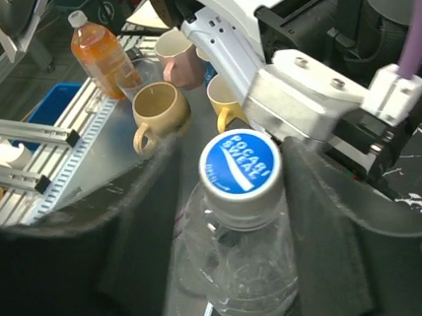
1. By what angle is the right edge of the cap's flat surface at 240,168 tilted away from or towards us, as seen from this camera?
towards by 3°
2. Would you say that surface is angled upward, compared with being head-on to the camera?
yes
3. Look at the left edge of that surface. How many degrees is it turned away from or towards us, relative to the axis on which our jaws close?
away by 3°
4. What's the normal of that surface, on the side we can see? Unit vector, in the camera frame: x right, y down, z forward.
x=-0.10, y=-0.46, z=-0.88
